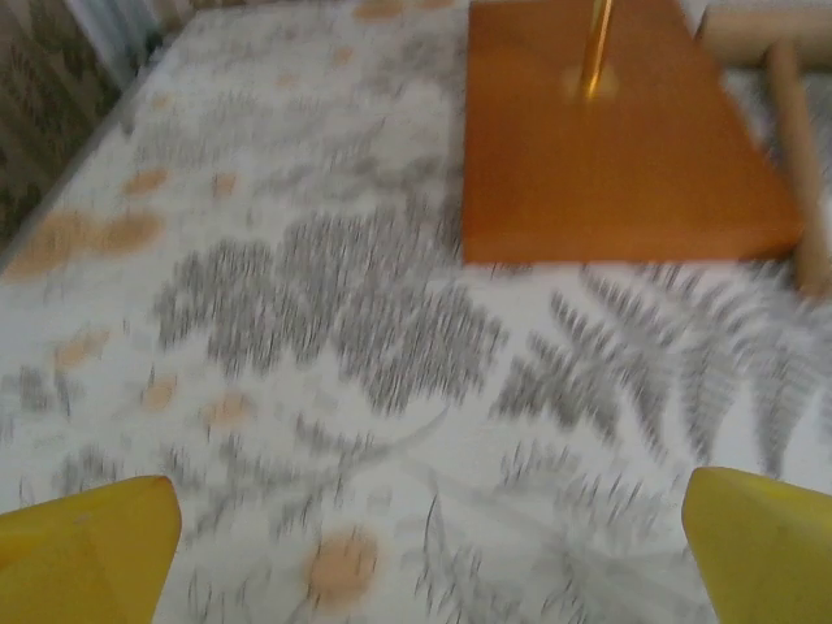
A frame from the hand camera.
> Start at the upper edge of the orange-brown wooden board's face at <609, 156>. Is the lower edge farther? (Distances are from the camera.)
No
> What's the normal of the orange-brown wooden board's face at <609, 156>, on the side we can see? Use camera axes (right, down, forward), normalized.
[-0.11, -0.60, -0.79]
